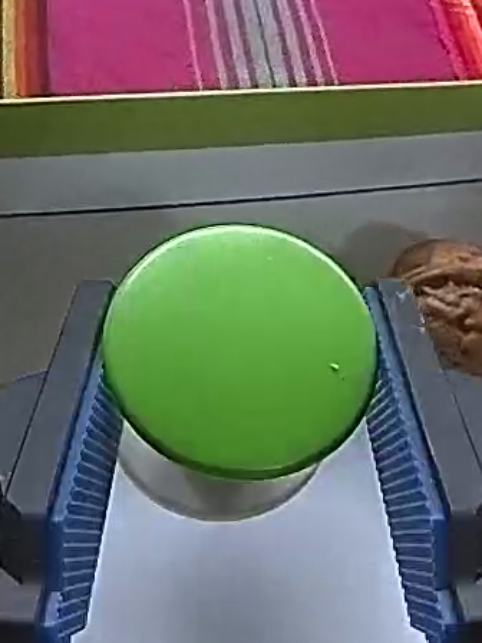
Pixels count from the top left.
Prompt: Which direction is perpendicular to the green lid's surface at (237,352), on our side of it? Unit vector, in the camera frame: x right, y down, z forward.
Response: x=0.09, y=-0.36, z=-0.93

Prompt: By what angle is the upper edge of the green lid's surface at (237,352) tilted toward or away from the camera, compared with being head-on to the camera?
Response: away by 19 deg

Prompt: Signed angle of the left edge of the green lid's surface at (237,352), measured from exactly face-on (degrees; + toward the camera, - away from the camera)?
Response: 5

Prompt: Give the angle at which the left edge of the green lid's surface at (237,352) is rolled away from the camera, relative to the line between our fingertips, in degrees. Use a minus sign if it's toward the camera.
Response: -4

